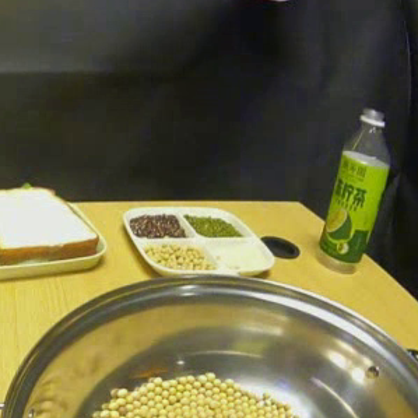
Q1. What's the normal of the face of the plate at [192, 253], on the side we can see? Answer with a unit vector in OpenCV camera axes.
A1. x=0.14, y=-0.92, z=-0.38

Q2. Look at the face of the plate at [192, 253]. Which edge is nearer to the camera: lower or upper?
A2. the lower edge

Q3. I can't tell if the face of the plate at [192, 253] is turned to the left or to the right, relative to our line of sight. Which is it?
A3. to the right

